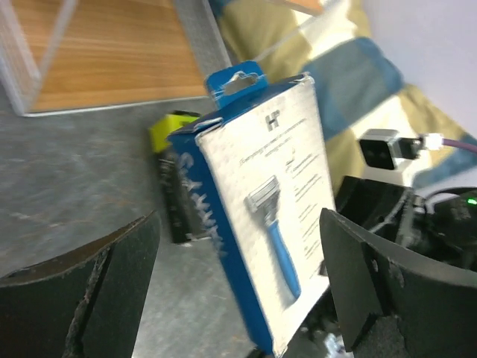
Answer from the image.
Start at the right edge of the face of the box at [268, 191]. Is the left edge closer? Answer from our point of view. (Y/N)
Y

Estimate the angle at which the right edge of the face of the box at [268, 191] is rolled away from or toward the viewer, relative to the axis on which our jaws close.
Away from the viewer by 43°

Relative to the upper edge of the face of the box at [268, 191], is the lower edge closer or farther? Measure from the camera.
Farther

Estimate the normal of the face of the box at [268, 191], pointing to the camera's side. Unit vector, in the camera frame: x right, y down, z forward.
(0.67, 0.14, -0.73)

